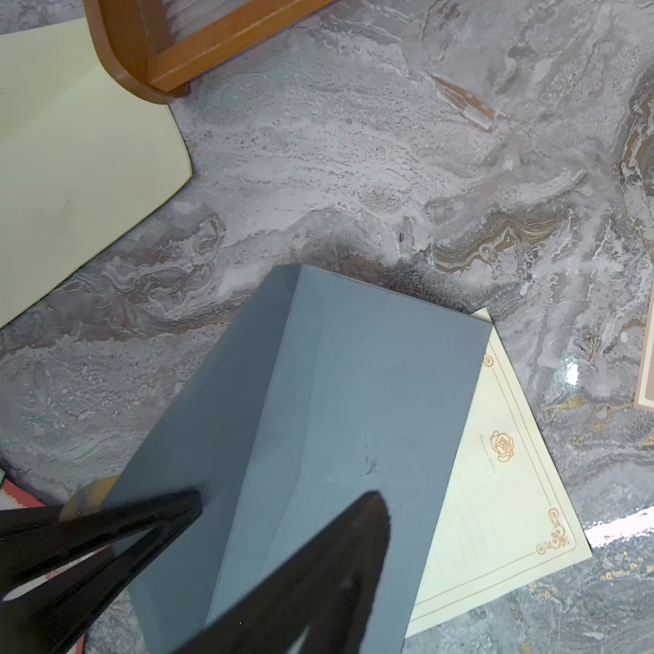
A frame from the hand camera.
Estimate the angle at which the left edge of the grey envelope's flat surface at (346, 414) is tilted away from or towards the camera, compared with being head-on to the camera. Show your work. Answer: Normal (right, down, forward): [-0.62, 0.06, -0.78]
Result: 36° away
